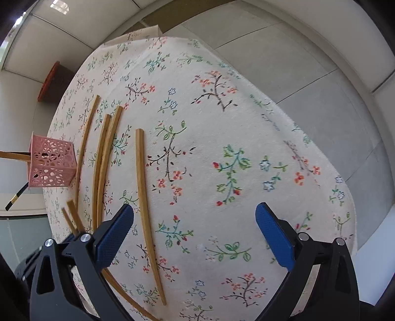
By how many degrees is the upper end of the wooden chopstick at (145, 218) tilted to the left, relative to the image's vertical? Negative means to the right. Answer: 8
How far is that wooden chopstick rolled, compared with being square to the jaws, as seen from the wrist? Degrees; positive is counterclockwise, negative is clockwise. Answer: 6
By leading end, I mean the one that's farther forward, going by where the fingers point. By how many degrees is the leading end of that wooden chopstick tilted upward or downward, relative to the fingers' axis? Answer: up by 69°
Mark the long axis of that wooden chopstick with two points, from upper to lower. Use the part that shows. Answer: (139, 128) and (165, 305)
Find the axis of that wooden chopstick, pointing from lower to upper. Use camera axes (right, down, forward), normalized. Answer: x=-0.09, y=-0.99, z=0.12
